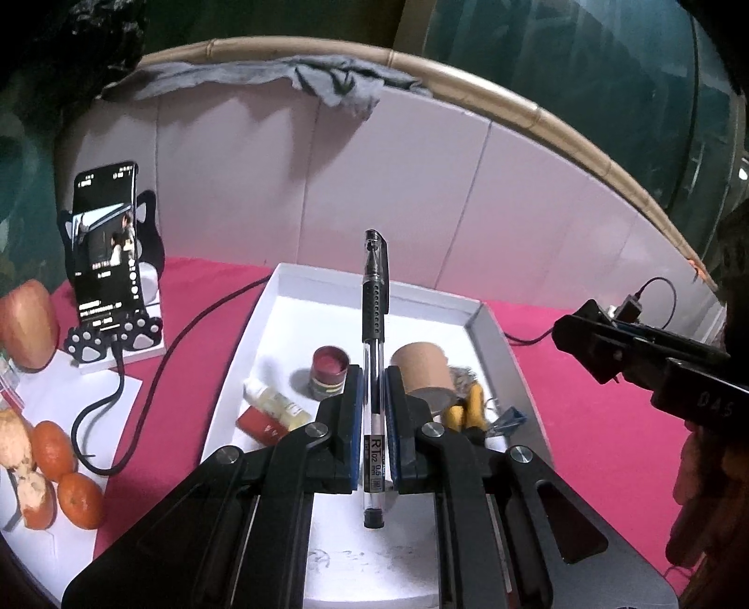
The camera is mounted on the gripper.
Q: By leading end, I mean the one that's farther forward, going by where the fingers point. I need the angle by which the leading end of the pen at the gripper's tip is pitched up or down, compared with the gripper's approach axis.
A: 45 degrees up
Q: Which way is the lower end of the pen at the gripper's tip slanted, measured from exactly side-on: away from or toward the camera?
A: toward
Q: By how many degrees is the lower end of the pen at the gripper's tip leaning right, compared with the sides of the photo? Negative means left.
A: 0
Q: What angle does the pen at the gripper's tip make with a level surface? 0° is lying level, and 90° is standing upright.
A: 22 degrees
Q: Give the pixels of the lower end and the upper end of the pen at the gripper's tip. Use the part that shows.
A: (373,528) and (374,229)
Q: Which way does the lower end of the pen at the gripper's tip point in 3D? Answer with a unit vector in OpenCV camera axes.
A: x=0.00, y=0.87, z=-0.49
